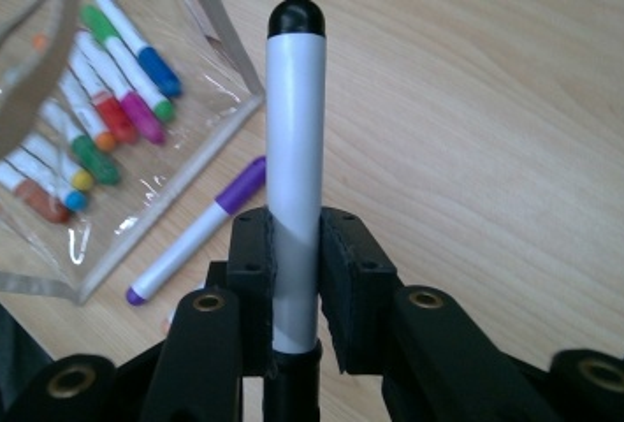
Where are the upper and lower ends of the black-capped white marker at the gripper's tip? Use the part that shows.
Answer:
(x=294, y=0) and (x=297, y=354)
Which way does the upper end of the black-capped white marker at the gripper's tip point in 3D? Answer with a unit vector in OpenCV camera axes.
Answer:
x=0.00, y=-0.99, z=-0.12
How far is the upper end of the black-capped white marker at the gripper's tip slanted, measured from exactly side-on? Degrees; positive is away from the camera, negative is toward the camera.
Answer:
-3
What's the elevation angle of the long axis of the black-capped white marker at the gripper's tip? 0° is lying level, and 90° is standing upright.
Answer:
21°
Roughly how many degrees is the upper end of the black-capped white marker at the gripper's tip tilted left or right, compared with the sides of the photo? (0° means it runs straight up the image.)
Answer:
0°
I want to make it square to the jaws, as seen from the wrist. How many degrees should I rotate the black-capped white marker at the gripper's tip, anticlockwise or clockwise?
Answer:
Turn it clockwise by 1°
